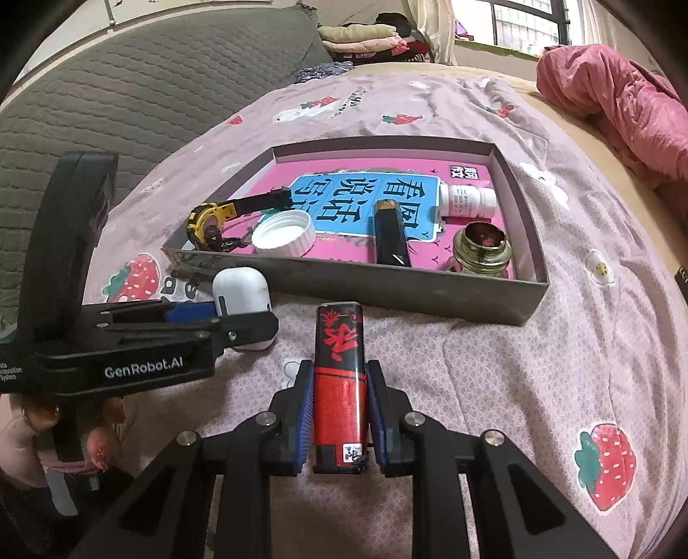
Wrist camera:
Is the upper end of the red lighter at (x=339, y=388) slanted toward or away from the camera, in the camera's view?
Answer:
away
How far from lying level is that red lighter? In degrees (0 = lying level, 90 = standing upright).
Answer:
2°
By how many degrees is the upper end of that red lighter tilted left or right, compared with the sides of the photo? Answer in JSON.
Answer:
{"direction": "left", "degrees": 2}
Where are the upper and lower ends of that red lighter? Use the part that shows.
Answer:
(x=336, y=302) and (x=342, y=473)
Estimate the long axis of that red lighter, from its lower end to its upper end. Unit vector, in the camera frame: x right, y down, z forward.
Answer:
(-0.04, -0.79, 0.61)
